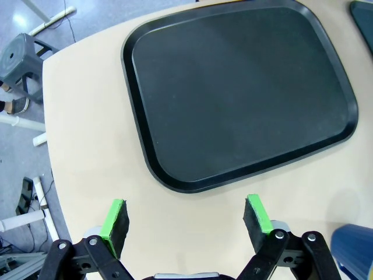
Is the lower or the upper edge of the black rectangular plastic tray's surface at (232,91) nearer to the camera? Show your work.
Normal (right, down, forward): x=-0.05, y=-0.10, z=-0.99
Result: the lower edge
